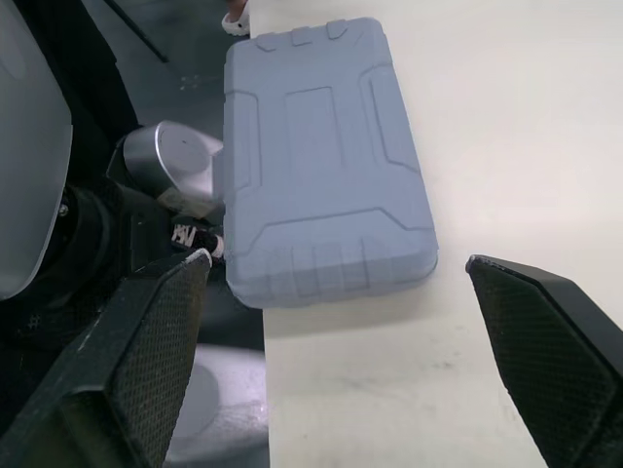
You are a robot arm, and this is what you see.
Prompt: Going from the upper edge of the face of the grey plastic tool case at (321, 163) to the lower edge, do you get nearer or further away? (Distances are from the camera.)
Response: nearer

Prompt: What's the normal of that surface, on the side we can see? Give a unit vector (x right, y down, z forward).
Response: x=-0.16, y=-0.37, z=-0.92

